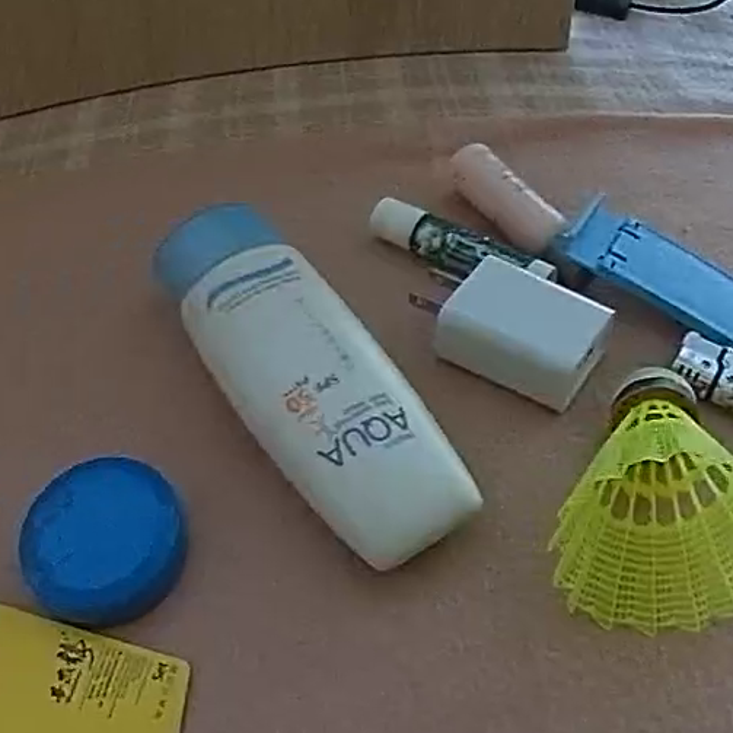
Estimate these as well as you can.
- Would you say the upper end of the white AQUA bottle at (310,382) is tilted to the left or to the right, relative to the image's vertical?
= to the left
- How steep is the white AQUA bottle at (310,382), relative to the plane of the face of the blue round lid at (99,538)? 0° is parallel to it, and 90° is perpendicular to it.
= 3°
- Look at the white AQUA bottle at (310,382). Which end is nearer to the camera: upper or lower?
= the lower end
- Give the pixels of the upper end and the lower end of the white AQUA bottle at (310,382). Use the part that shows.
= (185,218) and (440,545)
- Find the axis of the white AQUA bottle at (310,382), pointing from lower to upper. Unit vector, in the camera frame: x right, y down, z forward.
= (-0.55, -0.66, 0.51)
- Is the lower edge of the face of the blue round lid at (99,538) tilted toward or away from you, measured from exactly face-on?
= toward me
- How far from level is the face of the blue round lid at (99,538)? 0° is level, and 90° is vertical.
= 2°
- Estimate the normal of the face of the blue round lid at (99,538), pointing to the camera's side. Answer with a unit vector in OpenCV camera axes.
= (-0.02, -0.65, -0.76)
